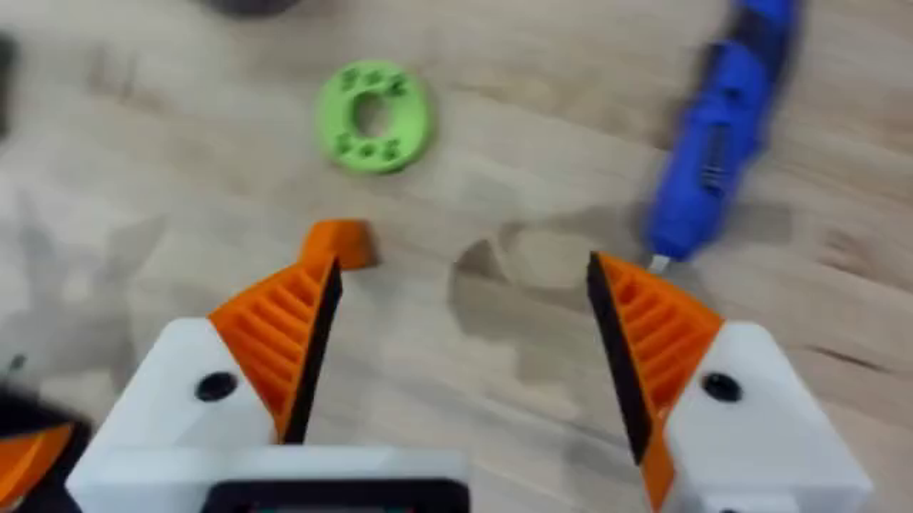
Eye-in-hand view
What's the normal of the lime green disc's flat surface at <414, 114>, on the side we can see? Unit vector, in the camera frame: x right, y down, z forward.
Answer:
[-0.16, 0.02, -0.99]
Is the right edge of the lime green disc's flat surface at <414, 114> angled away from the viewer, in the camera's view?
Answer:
Nope.
